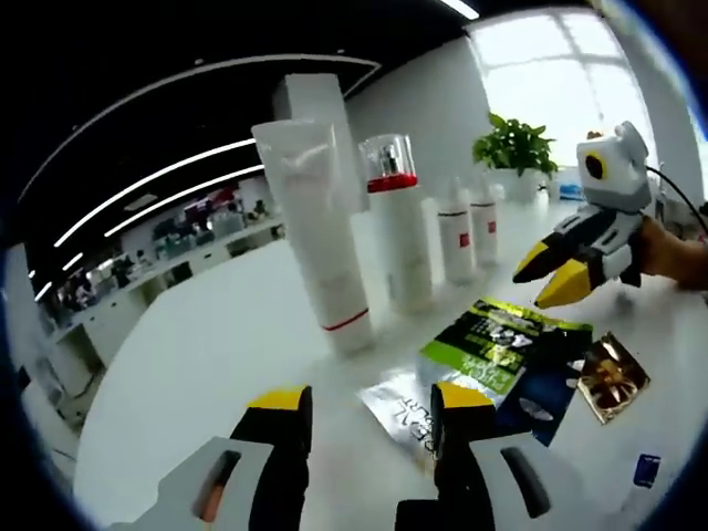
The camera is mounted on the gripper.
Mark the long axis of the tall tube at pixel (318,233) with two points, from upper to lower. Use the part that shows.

(290,114) and (353,351)

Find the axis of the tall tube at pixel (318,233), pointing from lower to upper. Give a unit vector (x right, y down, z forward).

[-0.24, -0.93, -0.28]

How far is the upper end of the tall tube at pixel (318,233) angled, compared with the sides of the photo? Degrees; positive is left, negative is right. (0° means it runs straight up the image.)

15

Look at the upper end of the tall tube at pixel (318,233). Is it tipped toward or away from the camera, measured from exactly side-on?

toward

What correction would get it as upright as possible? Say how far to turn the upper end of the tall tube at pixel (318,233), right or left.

0°

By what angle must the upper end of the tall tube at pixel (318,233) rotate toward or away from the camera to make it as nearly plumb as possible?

turn it toward the camera by 2°

